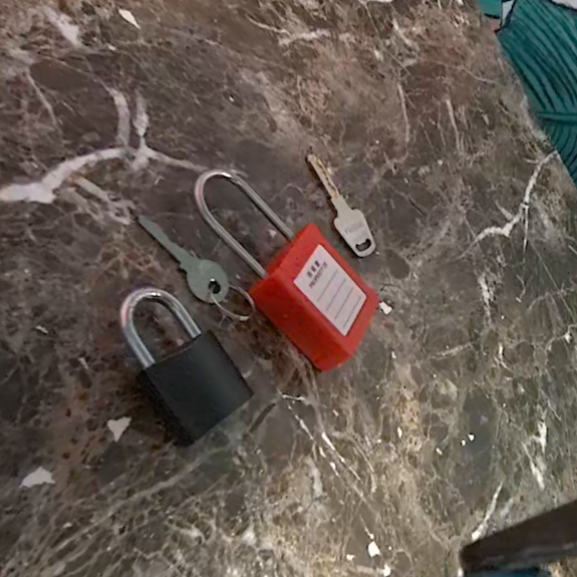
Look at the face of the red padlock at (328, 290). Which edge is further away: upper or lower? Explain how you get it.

Normal (right, down, forward): [0.58, -0.40, -0.71]
Result: upper

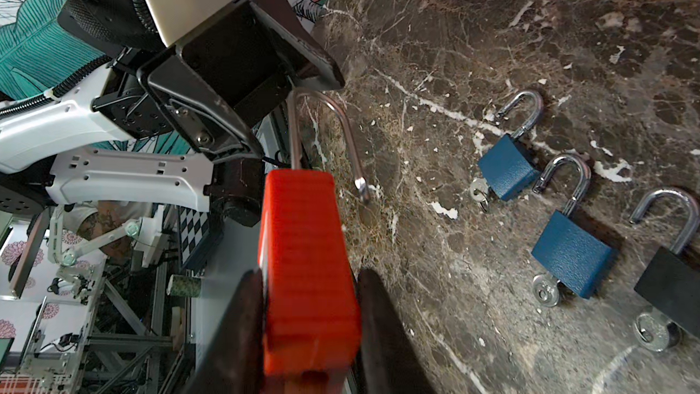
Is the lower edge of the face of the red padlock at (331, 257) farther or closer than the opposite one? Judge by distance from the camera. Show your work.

Normal (right, down, forward): [0.15, -0.70, -0.70]
Result: closer

